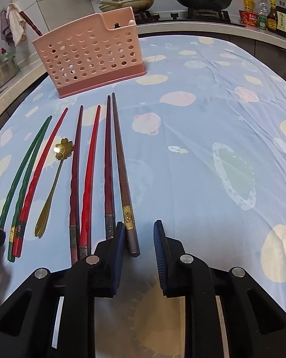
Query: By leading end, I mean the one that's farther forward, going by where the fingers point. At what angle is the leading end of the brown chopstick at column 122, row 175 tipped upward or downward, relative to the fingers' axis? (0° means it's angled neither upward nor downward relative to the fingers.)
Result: Up by 41 degrees
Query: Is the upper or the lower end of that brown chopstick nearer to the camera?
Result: Lower
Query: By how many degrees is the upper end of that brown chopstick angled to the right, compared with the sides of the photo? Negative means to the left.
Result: -8
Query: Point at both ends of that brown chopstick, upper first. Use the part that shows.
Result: column 113, row 93 and column 135, row 256
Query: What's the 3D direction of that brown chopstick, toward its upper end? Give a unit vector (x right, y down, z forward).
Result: (-0.17, -0.80, 0.58)
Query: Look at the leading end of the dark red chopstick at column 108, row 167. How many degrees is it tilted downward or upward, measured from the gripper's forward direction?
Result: Up by 42 degrees
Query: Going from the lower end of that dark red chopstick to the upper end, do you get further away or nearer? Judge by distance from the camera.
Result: Further away
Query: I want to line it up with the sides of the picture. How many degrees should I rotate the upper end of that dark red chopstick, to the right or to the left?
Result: Turn it right by 1 degree
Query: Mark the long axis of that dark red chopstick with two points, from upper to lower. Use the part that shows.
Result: column 109, row 95 and column 111, row 239
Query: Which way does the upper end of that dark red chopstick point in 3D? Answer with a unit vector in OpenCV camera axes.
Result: (-0.13, -0.81, 0.58)
